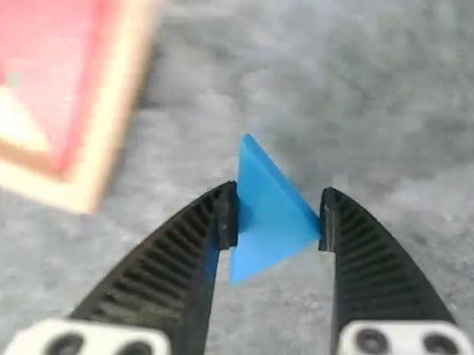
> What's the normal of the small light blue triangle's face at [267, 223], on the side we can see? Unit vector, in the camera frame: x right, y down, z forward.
(-0.32, 0.46, -0.83)
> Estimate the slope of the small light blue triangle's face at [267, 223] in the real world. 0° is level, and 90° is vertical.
14°.
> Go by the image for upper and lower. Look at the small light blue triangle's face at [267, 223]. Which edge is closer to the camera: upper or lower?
Upper.
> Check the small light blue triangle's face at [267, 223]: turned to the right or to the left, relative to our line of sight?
Left.
